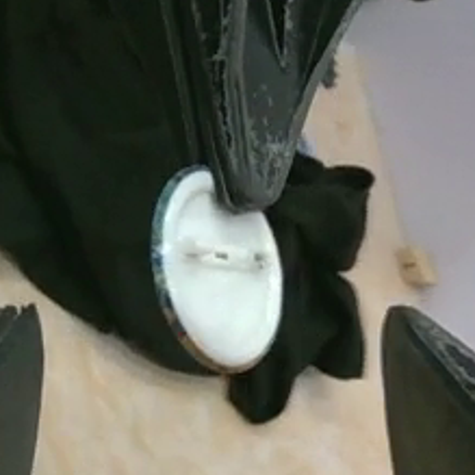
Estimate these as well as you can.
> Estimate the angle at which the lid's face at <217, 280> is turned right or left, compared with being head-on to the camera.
right by 48 degrees
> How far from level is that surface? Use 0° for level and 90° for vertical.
13 degrees
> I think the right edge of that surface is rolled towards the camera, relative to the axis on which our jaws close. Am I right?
no
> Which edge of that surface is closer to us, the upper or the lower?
the lower edge
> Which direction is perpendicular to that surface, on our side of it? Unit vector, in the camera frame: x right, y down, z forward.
[0.74, -0.21, -0.64]
